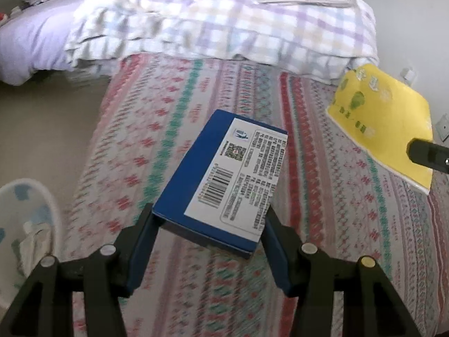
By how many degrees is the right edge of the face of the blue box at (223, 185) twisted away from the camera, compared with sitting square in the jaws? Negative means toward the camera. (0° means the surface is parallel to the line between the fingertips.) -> 4
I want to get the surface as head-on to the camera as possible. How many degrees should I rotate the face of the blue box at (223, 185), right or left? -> Turn it 9 deg left
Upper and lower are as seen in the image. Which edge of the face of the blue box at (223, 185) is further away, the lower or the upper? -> Upper
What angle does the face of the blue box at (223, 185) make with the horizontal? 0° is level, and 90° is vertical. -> 2 deg
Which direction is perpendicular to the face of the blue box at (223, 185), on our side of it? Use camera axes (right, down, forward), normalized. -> x=0.14, y=-0.56, z=-0.81
